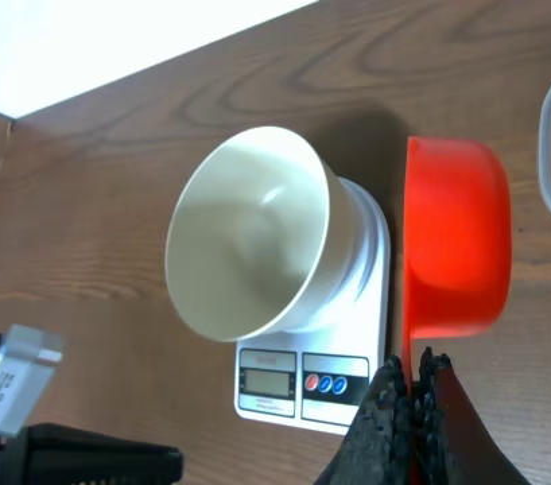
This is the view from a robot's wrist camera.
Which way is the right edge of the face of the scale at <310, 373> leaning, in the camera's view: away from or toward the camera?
Toward the camera
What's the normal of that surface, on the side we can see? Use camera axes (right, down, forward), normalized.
[-0.67, -0.13, -0.73]
